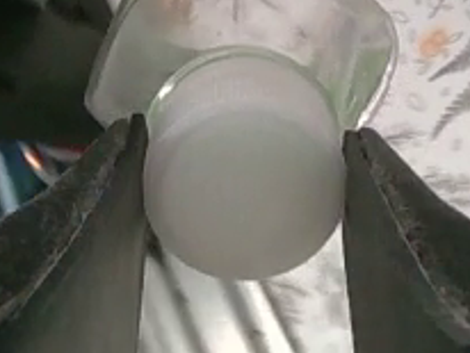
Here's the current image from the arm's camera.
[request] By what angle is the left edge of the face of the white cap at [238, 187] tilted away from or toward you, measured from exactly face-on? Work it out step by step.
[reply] Normal (right, down, forward): (0.00, 0.43, -0.90)
Result: 0 degrees
